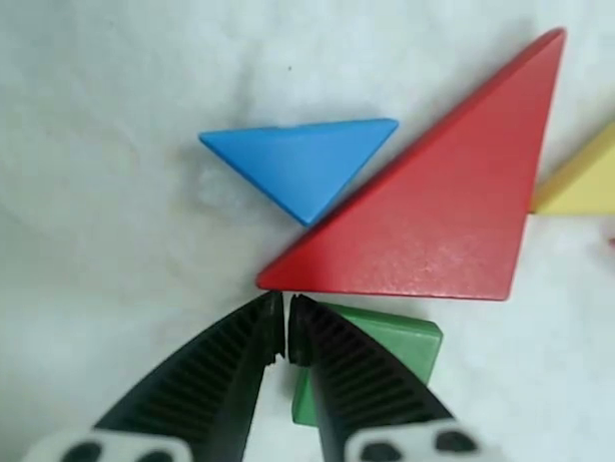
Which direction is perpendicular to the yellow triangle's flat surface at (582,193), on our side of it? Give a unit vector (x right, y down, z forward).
(0.10, 0.29, -0.95)
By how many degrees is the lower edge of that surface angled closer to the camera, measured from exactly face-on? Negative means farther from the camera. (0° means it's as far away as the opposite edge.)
-17
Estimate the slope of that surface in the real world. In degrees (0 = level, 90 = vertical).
2°
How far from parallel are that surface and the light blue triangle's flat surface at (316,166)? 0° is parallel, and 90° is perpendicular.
5°
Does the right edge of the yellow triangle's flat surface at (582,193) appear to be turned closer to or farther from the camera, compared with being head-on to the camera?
farther from the camera
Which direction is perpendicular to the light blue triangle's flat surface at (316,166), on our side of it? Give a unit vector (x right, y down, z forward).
(0.18, 0.30, -0.94)
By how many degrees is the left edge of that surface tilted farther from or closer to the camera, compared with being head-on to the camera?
closer to the camera by 12°
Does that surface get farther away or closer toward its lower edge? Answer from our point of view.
farther away
